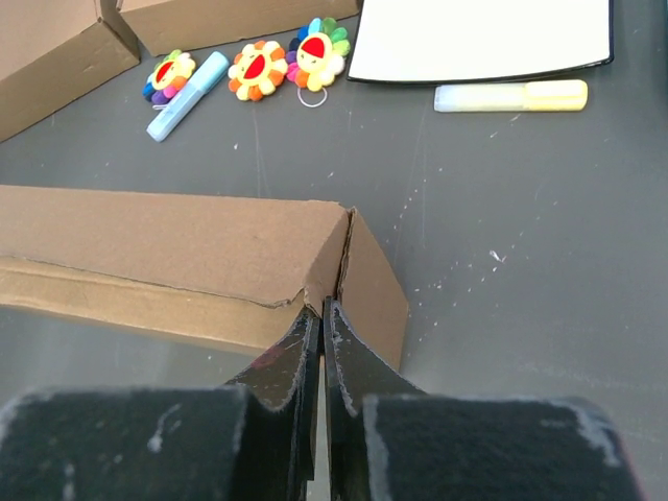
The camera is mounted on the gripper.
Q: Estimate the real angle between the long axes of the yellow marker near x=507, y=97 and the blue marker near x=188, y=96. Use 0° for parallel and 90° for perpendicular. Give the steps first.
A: Ends: right x=587, y=97; left x=435, y=98
Axis, left to right (right, down, forward): x=0.92, y=0.13, z=-0.38
Other ends: upper x=224, y=56; lower x=152, y=137
Other axis, lower to upper: x=0.68, y=-0.73, z=-0.02
Result: 58°
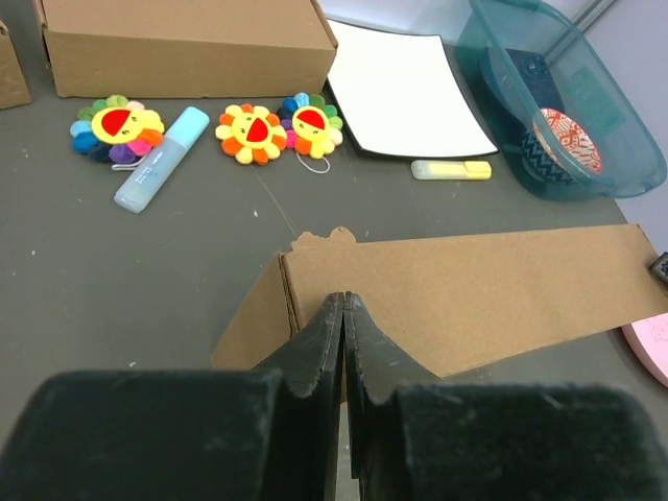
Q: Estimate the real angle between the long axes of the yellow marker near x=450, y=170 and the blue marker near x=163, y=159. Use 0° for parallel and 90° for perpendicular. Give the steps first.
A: Ends: right x=491, y=171; left x=411, y=169
Axis, left to right (right, down, forward): x=0.91, y=-0.07, z=0.40
Other ends: upper x=201, y=111; lower x=124, y=208
Other axis, lower to upper: x=0.32, y=-0.80, z=0.51
Result: 56°
